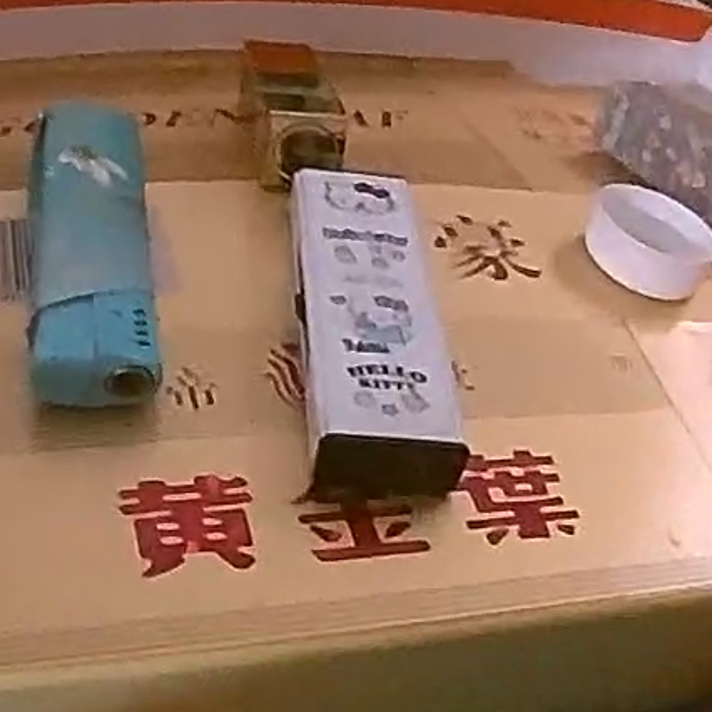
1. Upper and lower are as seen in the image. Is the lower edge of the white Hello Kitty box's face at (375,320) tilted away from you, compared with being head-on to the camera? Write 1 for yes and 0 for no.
0
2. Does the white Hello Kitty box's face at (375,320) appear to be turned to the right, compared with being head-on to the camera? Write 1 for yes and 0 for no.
1
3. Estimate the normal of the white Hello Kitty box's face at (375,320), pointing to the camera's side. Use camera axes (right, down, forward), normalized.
x=0.19, y=-0.72, z=-0.66
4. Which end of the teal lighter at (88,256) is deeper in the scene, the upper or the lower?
the upper end
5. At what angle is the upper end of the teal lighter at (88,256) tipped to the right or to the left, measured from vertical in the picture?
3° to the left
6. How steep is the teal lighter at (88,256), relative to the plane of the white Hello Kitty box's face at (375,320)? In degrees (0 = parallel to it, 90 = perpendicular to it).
2°
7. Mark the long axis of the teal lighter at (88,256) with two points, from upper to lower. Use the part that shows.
(80,101) and (97,411)
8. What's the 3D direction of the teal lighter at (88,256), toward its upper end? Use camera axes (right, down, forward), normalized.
x=-0.20, y=-0.71, z=0.67
